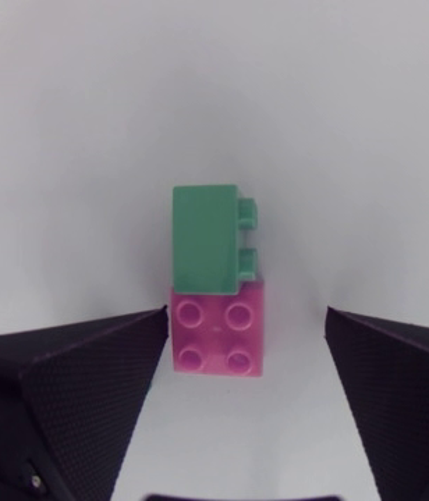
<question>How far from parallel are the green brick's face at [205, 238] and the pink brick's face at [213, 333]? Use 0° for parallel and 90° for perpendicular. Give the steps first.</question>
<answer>Normal (right, down, forward): [-0.16, 0.05, -0.99]
Other normal: [-0.14, 0.10, -0.99]
Result: 3 degrees</answer>
